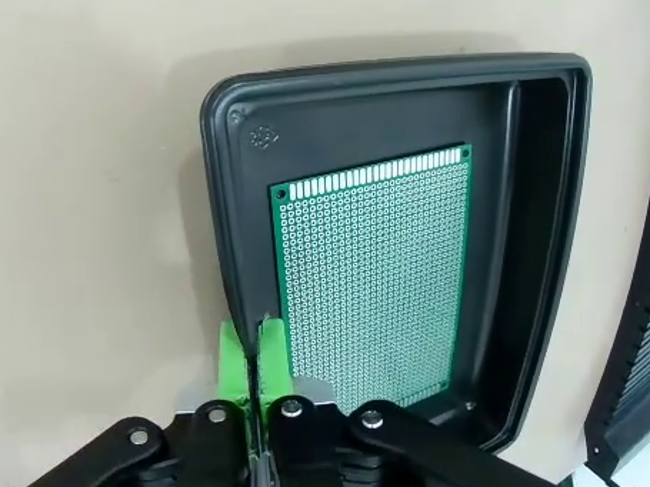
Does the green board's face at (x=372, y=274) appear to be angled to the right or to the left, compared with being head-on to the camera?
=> to the right
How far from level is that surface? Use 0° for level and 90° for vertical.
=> 2°
